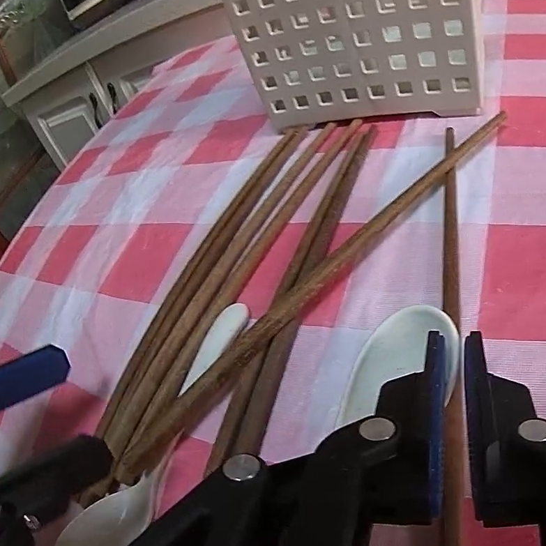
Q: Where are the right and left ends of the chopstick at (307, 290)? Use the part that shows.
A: (506, 114) and (125, 474)
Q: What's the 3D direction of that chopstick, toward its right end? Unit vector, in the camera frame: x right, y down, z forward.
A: [0.74, -0.65, 0.15]
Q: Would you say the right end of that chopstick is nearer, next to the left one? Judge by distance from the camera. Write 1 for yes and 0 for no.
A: 0
